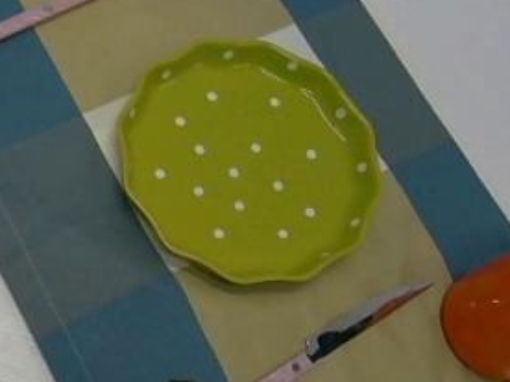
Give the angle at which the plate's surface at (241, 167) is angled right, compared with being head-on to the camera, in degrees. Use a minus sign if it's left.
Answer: 24
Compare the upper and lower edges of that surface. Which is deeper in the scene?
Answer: upper
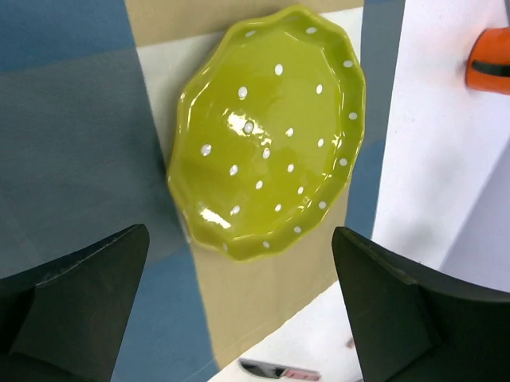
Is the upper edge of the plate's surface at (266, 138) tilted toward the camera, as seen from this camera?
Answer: yes
